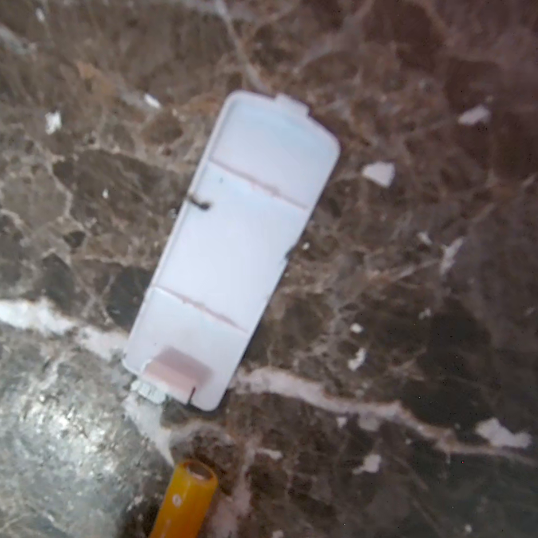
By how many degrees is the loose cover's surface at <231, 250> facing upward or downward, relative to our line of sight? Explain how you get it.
Normal (right, down, forward): (0.07, -0.03, -1.00)
Result: 4 degrees up
